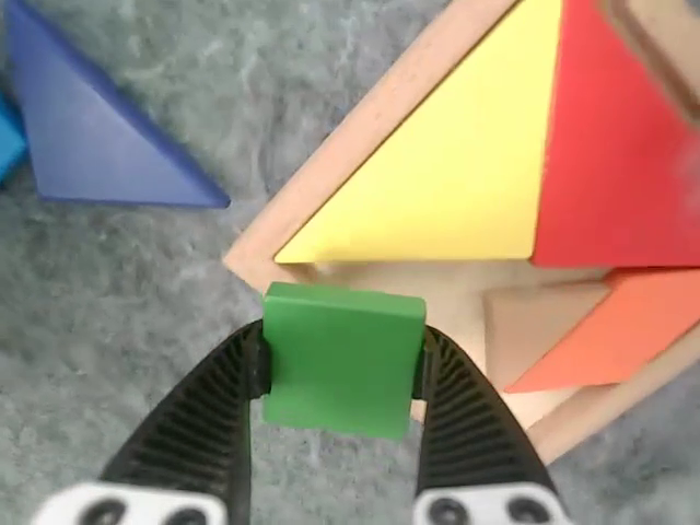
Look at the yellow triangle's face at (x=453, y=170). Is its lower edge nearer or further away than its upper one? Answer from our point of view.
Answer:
Further away
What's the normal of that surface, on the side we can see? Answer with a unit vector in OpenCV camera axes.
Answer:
[-0.01, 0.35, -0.94]
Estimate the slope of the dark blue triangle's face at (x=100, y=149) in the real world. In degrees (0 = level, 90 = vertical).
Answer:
3 degrees
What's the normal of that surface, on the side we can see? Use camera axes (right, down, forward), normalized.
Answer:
[0.01, 0.32, -0.95]
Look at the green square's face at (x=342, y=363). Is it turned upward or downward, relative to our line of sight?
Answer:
Downward
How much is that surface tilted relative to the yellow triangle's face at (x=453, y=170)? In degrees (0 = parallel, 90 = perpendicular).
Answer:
6 degrees
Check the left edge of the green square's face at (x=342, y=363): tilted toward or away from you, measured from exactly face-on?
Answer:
Away from me
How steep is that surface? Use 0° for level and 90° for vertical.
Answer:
6 degrees
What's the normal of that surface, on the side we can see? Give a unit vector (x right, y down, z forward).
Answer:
[-0.11, 0.37, -0.92]
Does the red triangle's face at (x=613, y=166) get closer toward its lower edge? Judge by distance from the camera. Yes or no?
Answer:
No
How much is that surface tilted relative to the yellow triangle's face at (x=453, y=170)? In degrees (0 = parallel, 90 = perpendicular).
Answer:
1 degree
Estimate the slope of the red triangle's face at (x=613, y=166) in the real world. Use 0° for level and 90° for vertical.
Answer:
1 degree
